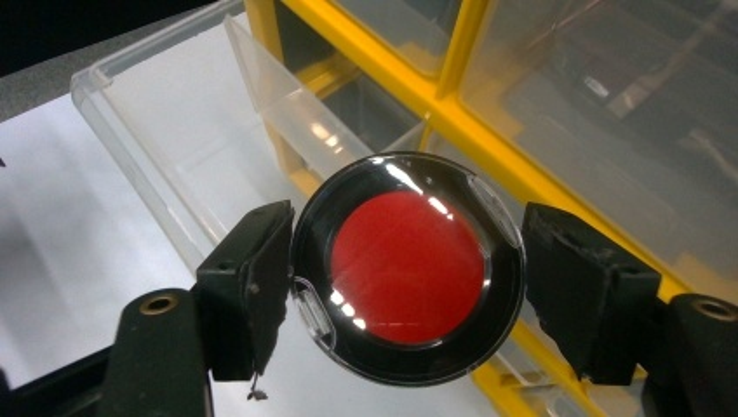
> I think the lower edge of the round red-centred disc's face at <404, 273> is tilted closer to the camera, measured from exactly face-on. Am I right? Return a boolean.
true
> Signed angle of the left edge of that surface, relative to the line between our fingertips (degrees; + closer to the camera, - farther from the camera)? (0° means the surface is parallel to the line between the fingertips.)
-2
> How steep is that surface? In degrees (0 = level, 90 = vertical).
8 degrees
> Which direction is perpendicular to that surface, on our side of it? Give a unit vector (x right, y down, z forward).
[-0.02, -0.33, -0.94]
